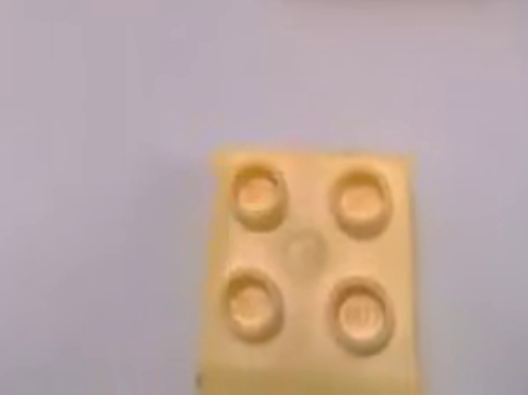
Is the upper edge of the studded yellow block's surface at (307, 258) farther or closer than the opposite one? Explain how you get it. Normal (right, down, forward): x=-0.11, y=-0.22, z=-0.97
Result: farther
